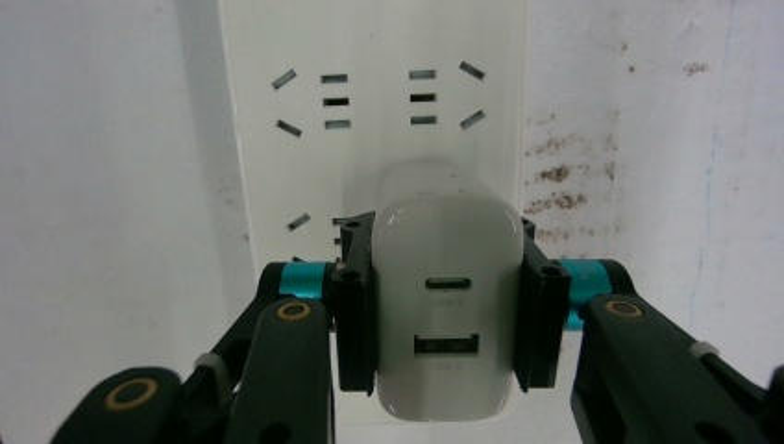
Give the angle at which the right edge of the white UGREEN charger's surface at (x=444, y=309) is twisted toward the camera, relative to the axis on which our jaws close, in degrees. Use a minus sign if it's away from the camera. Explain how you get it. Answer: Normal (right, down, forward): [0.00, 0.23, -0.97]
Line between the fingertips: [1.00, 0.01, 0.01]
Result: 0
